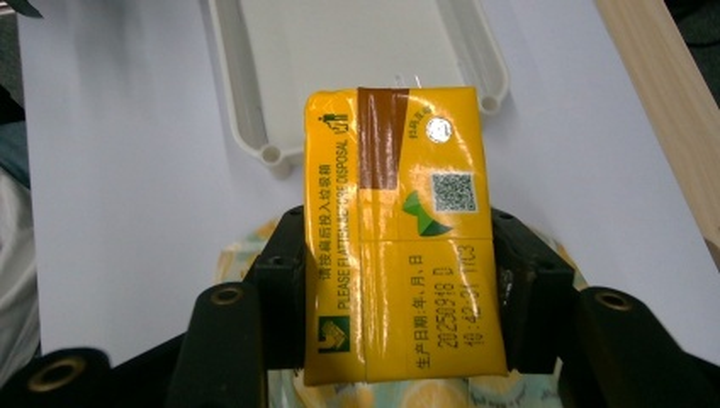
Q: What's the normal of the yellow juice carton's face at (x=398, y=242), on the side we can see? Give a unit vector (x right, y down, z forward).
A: [-0.03, -0.20, -0.98]
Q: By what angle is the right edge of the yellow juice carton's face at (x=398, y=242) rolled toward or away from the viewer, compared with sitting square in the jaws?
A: 2 degrees toward the viewer
